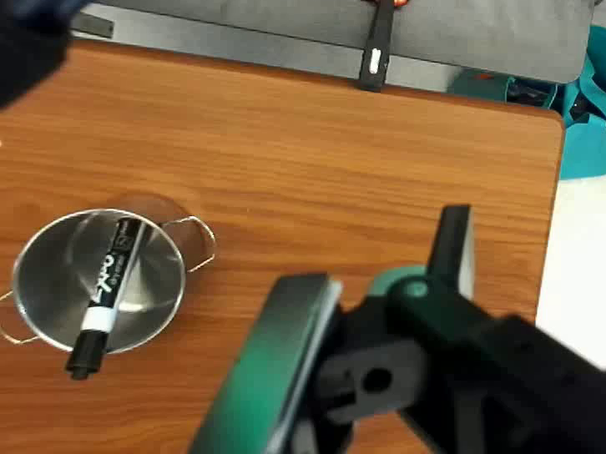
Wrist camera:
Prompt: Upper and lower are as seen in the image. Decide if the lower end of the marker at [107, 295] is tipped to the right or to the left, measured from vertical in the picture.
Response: Left

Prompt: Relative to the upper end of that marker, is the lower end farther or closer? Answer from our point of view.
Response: Closer

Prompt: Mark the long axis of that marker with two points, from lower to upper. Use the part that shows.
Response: [78, 380] and [133, 218]

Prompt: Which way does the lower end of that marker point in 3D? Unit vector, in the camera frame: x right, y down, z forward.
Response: x=-0.12, y=0.89, z=-0.44

